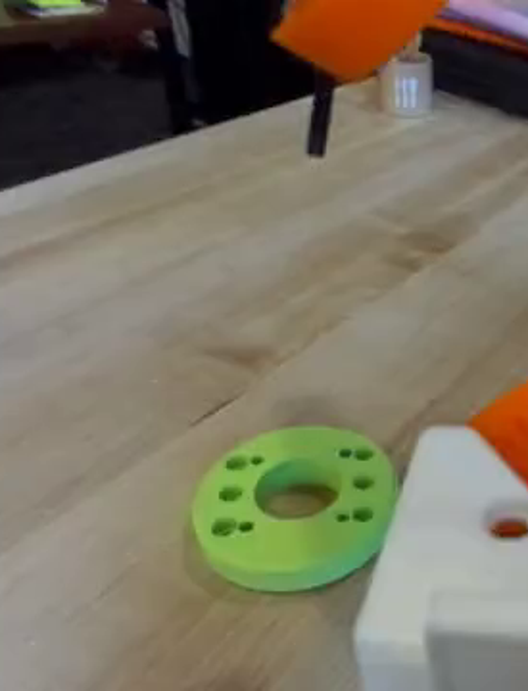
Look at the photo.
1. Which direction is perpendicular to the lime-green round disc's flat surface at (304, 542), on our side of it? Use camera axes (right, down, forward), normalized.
[-0.15, -0.76, -0.63]
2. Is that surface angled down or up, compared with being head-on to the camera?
up
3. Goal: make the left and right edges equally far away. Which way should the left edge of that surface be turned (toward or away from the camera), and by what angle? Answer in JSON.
{"turn": "toward", "degrees": 11}
